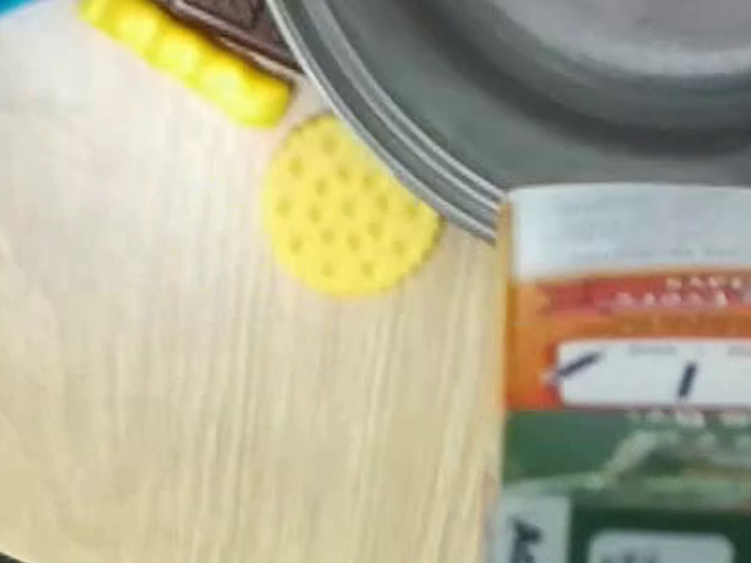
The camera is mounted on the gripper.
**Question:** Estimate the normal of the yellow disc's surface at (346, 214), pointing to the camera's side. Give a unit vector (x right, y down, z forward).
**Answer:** x=0.01, y=0.24, z=-0.97

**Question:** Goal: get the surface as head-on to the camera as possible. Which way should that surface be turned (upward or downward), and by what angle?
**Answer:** Turn it up by 11°

